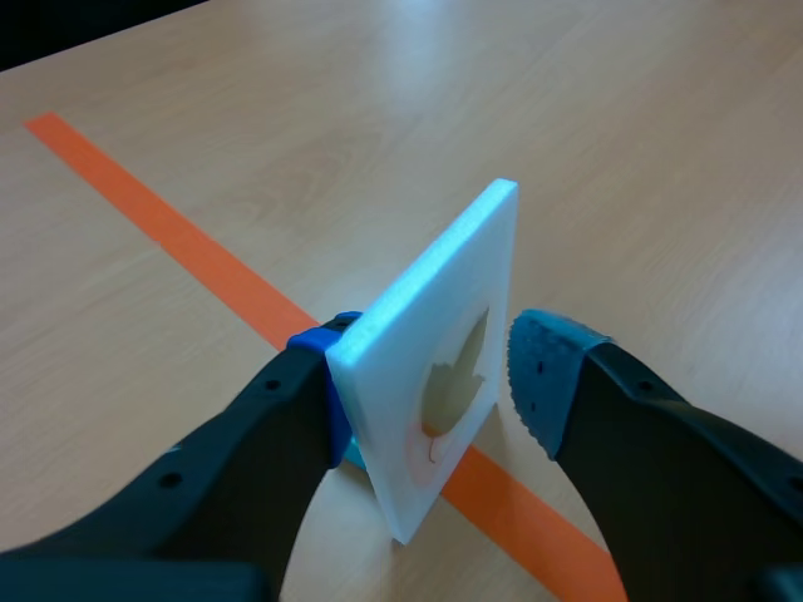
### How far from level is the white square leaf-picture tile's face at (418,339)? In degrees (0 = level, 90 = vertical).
81 degrees

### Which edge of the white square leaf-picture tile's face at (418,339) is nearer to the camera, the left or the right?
left

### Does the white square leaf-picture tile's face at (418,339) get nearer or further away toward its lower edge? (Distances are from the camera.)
further away

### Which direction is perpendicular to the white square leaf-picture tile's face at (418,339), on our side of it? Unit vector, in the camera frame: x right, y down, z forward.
(0.80, 0.30, -0.52)

